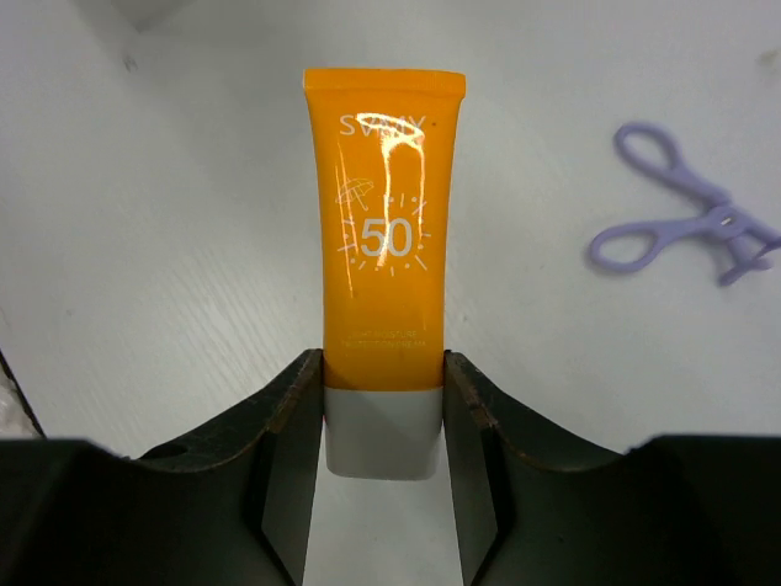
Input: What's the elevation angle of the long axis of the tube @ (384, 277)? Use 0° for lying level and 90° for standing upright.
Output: 9 degrees.
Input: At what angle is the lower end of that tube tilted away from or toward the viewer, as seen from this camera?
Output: 2 degrees away.
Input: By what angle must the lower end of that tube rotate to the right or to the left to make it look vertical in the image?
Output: Turn it 1 degree right.
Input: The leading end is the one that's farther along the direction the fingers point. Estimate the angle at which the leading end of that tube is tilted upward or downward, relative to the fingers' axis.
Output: 44 degrees up.
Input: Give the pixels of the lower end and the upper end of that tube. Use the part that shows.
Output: (382, 479) and (386, 69)
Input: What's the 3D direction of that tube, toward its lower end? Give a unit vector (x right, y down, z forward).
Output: [-0.01, 1.00, 0.05]
